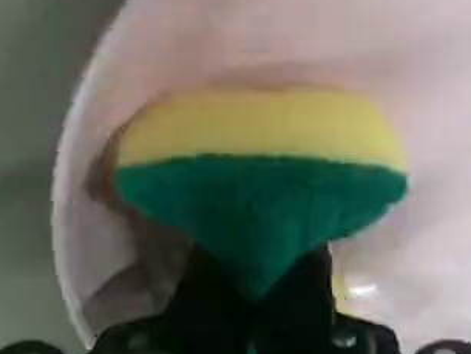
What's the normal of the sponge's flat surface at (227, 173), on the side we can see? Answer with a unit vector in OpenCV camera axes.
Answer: x=-0.12, y=-0.29, z=-0.95
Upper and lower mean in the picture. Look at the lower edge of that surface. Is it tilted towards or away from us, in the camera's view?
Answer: Towards.
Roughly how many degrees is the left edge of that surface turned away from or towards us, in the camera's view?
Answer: 8° away.
